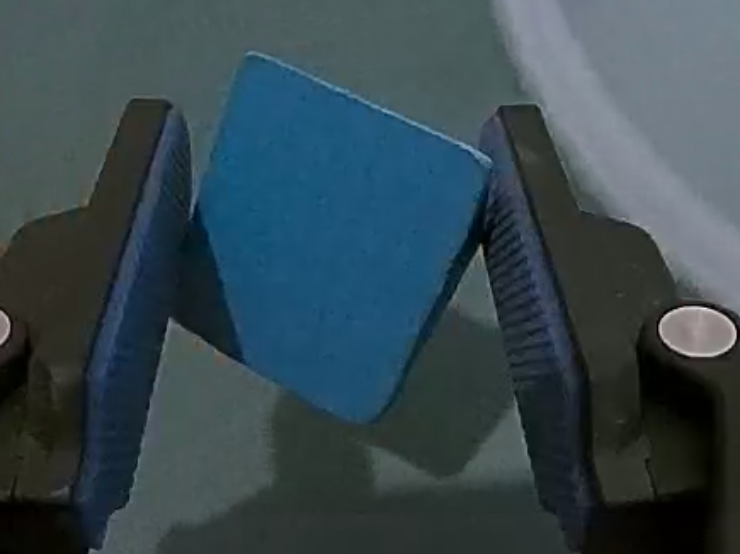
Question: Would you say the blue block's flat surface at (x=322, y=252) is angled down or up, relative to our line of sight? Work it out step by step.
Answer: Normal (right, down, forward): [-0.23, 0.18, -0.96]
Result: Down

